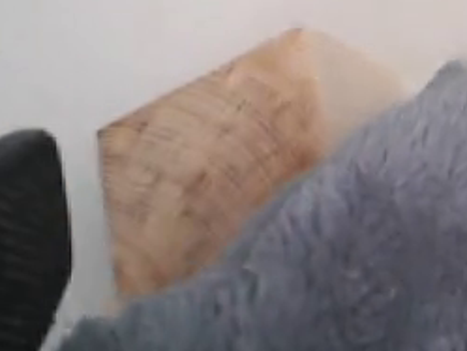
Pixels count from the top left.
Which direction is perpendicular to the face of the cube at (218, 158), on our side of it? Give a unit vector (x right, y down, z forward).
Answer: (-0.55, -0.11, -0.83)
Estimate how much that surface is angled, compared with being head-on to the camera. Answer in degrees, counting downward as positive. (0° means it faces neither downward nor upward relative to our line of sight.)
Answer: -9
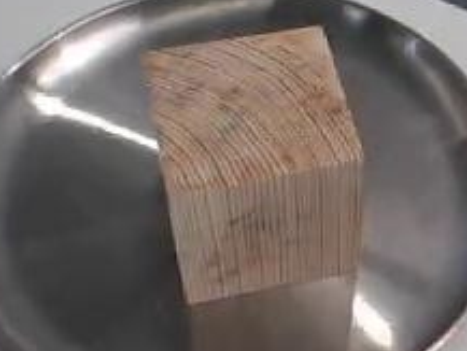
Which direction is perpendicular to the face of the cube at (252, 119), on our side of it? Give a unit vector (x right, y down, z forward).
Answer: (-0.09, -0.63, -0.78)
